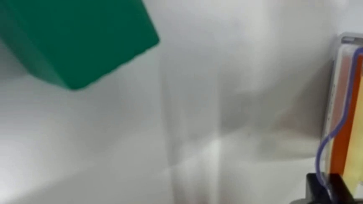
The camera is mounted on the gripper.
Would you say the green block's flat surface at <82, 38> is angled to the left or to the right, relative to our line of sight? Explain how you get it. Normal (right, down, forward): x=0.59, y=0.14, z=-0.79
Result: Right
